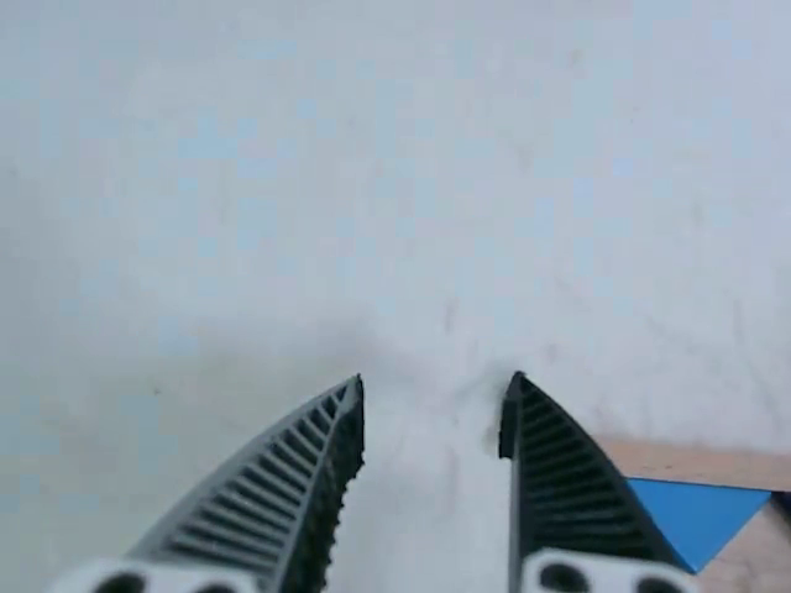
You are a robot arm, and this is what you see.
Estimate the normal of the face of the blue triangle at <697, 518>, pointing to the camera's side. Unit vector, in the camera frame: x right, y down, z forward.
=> x=0.00, y=-0.28, z=-0.96
